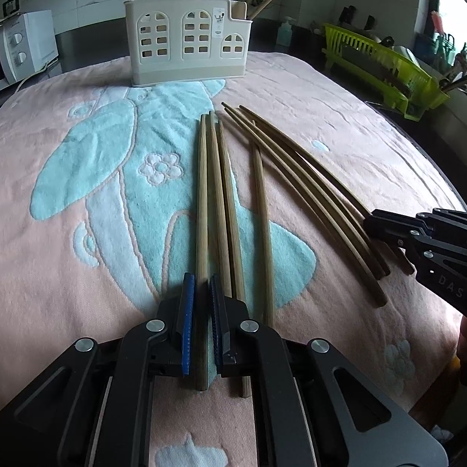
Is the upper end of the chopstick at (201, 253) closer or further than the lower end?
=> further
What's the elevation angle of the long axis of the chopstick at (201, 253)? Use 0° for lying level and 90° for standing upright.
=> 1 degree
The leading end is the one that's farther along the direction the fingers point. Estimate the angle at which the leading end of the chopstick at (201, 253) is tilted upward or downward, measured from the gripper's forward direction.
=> upward by 40 degrees
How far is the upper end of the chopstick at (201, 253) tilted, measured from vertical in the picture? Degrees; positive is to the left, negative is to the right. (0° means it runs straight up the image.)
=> -1
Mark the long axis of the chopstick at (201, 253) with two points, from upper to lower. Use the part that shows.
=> (202, 114) and (200, 390)
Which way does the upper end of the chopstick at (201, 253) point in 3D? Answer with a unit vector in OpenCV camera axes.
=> (-0.07, -0.85, 0.52)
